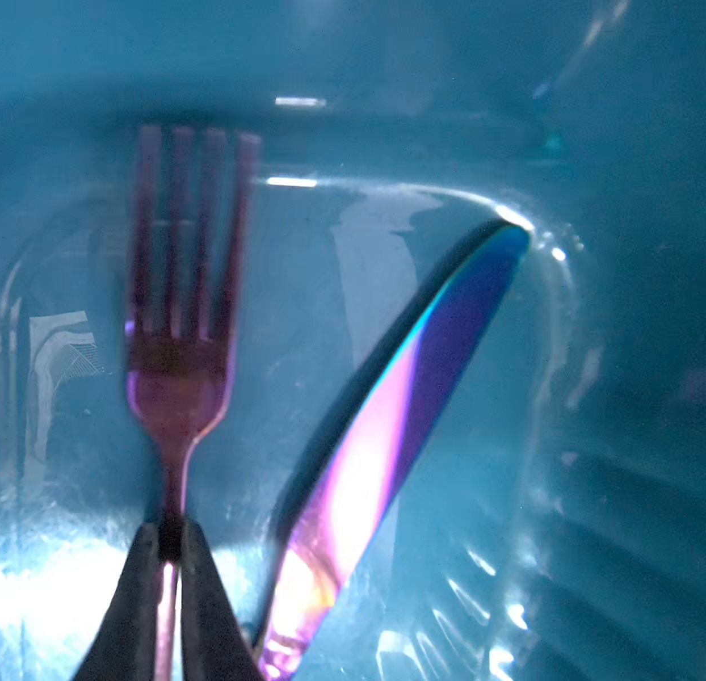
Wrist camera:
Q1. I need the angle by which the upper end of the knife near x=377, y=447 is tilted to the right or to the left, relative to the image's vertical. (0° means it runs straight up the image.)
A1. 28° to the right

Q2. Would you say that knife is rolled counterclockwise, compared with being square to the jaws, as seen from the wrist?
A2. No

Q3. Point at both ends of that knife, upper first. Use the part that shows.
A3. x=498, y=219 and x=258, y=671

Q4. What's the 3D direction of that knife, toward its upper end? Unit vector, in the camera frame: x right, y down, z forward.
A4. [0.43, -0.90, -0.02]

